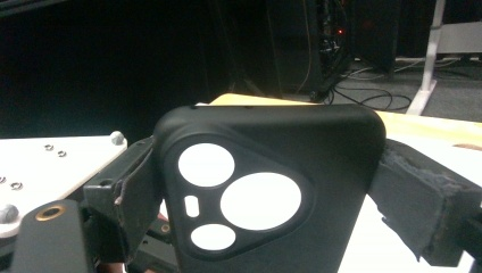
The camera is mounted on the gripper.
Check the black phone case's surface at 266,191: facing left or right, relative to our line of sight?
Right.
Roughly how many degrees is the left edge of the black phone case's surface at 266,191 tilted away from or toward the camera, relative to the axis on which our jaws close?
5 degrees toward.
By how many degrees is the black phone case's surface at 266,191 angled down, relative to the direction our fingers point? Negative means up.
3
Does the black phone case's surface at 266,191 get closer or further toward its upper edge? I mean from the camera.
Closer.
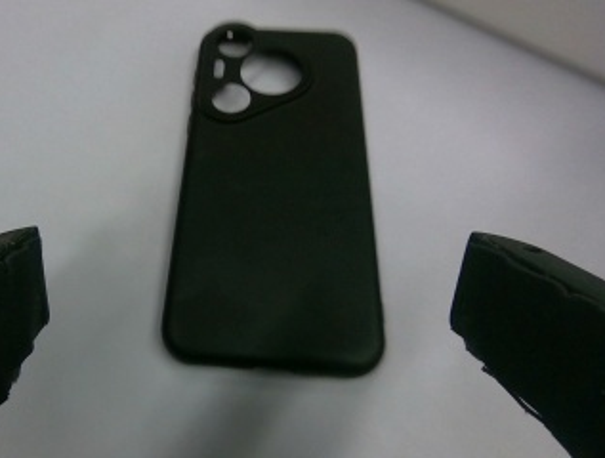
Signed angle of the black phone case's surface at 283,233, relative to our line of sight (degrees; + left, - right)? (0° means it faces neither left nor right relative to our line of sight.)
-8
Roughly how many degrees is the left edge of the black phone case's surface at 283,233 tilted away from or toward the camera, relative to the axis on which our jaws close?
2 degrees away.
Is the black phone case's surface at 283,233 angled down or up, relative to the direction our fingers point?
Up.
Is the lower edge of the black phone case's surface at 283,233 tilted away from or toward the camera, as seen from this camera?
Toward.
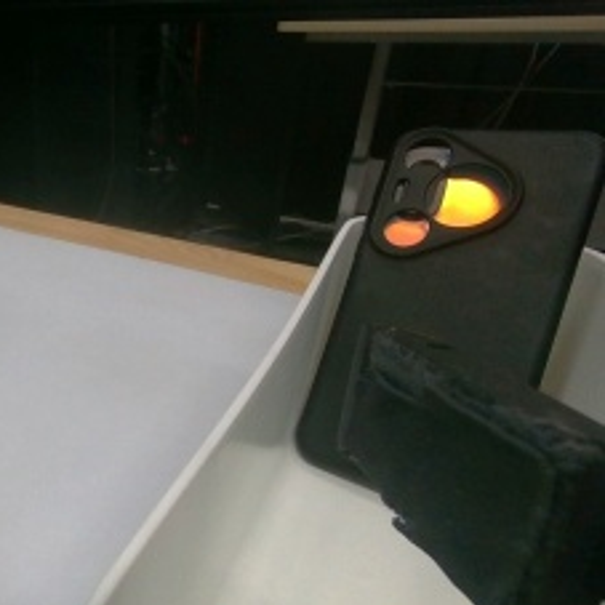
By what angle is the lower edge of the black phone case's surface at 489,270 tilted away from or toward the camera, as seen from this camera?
18 degrees toward.
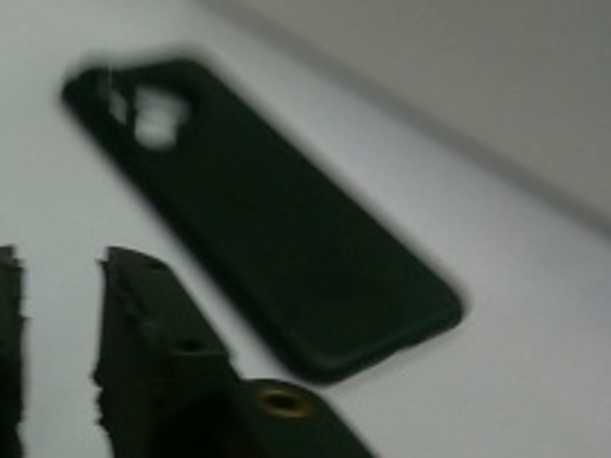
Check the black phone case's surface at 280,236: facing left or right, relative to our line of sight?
Right.
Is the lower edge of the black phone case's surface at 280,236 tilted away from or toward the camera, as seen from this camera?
Toward.
